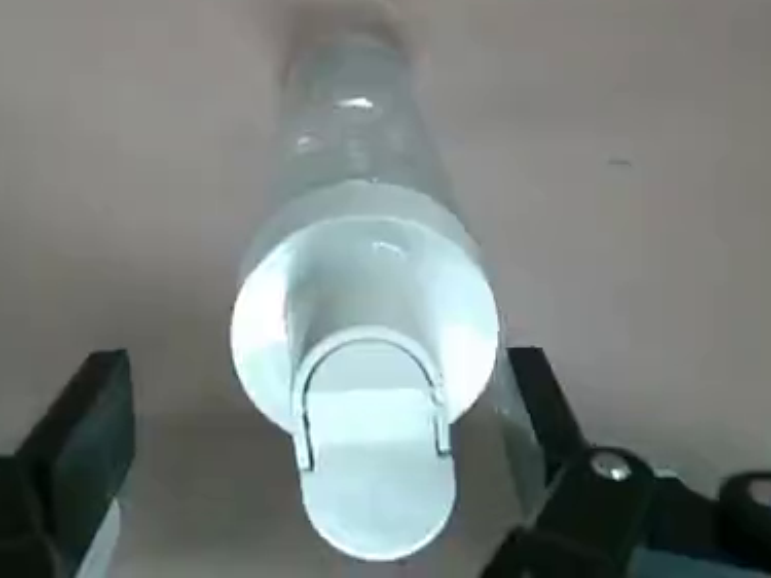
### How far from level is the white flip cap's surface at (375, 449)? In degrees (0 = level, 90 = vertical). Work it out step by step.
Normal (right, down, forward): x=0.06, y=0.28, z=-0.96
Up: x=0.07, y=0.47, z=-0.88
Result: 12°.

